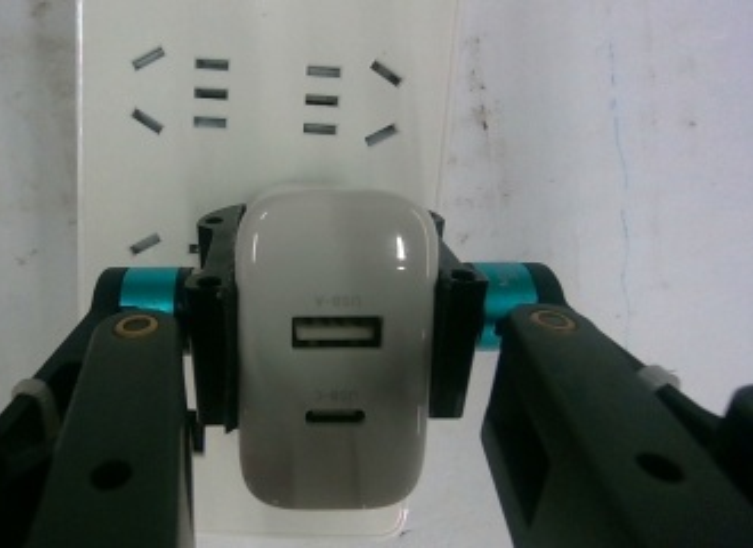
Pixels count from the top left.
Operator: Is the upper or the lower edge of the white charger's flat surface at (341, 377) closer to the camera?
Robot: upper
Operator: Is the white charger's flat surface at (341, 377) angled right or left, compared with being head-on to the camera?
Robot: right
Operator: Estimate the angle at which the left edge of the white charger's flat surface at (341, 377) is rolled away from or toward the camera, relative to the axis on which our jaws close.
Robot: toward by 1°
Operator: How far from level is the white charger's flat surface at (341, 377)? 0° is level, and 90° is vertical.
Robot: 4°
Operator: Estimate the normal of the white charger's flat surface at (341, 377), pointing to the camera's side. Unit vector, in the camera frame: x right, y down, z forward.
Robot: x=0.21, y=0.24, z=-0.95
